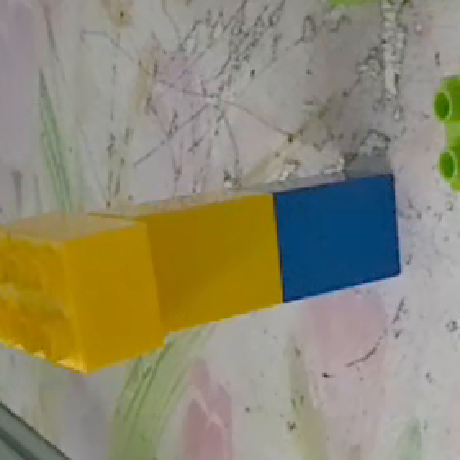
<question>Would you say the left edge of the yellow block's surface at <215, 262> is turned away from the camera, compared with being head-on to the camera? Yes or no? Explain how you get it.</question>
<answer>Normal (right, down, forward): x=0.66, y=-0.10, z=-0.74
Result: no</answer>
